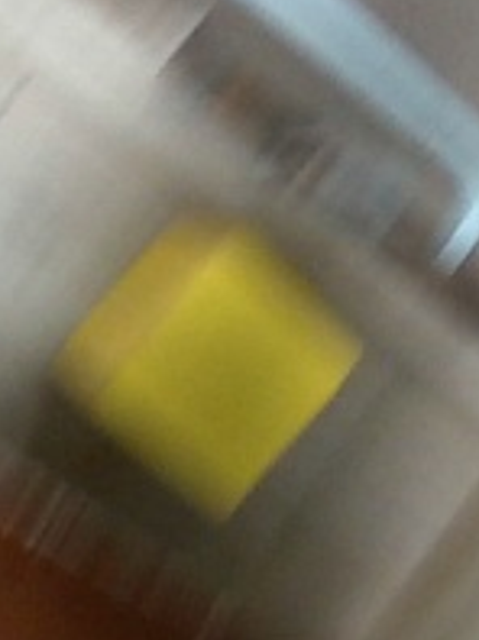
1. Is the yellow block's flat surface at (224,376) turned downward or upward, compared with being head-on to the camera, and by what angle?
Downward by 16°
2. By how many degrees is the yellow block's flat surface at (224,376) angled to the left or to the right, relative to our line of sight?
To the right by 14°
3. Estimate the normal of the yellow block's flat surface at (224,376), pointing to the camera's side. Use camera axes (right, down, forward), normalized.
[0.25, 0.23, -0.94]
